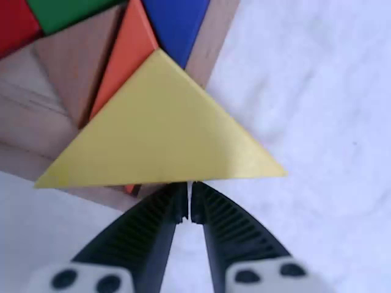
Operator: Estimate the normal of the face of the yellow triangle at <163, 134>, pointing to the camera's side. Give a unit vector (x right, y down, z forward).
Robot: [-0.05, 0.33, -0.94]
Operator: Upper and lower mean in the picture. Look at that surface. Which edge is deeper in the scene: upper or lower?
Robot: The lower edge
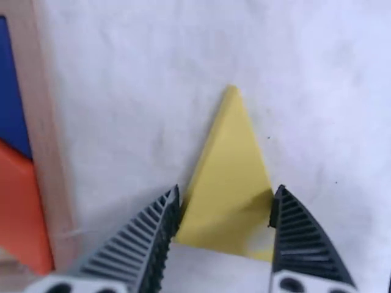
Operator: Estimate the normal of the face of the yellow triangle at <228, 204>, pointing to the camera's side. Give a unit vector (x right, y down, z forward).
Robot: [0.15, 0.29, -0.95]
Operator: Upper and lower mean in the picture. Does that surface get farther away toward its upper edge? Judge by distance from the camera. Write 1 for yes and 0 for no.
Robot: 0
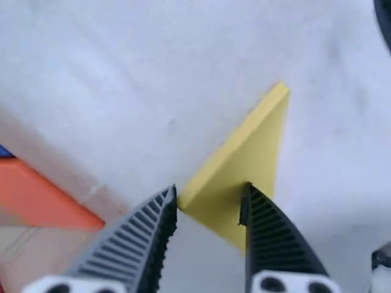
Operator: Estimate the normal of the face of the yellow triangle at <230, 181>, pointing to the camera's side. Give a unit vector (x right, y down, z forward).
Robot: [0.36, 0.37, -0.86]
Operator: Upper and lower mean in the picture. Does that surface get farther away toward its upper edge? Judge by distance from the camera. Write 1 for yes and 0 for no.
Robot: 0
